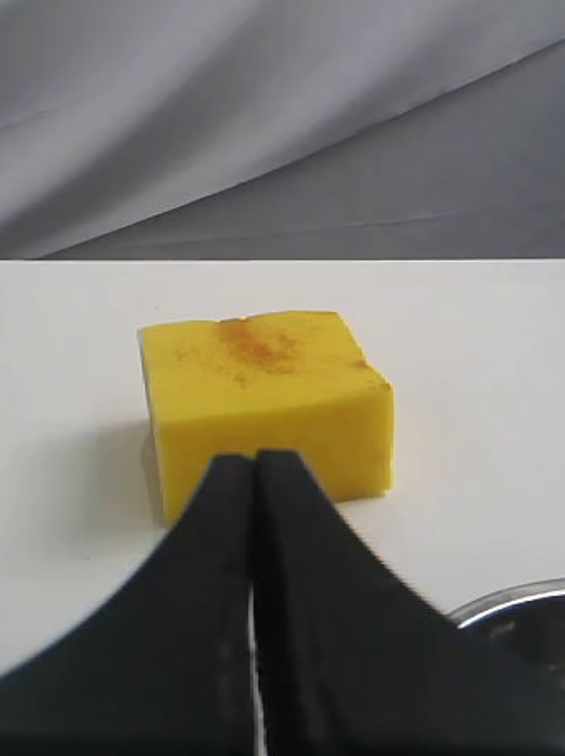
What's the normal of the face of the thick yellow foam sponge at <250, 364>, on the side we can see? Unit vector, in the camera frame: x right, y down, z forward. [0.04, -0.83, -0.55]
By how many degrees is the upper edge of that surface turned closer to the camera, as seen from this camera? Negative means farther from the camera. -57
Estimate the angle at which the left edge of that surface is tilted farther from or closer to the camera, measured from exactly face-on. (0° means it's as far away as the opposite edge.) 2 degrees closer to the camera.
